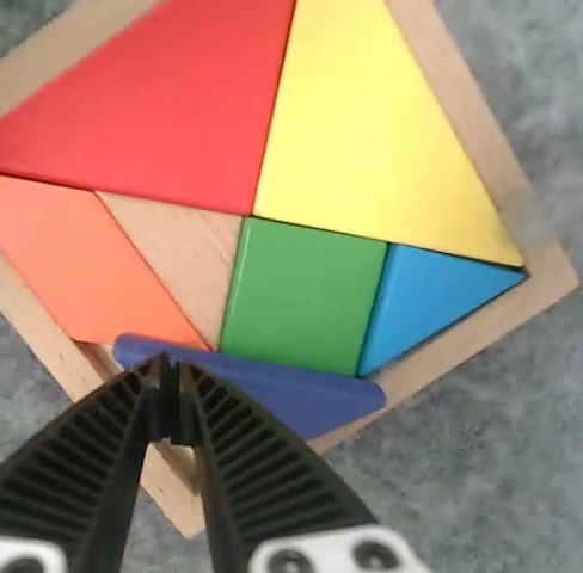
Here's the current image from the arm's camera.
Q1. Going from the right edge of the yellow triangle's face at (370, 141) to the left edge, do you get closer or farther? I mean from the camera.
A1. closer

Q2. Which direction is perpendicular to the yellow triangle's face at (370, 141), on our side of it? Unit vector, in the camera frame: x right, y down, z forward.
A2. (0.24, 0.17, -0.95)

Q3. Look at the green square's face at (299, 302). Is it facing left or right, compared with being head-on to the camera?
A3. right

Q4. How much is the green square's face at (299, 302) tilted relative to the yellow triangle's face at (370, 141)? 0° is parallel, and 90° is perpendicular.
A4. 1°

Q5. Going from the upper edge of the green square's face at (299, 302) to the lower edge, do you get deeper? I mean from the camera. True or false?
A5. true

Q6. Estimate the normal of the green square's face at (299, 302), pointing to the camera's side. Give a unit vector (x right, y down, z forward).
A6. (0.23, 0.19, -0.95)

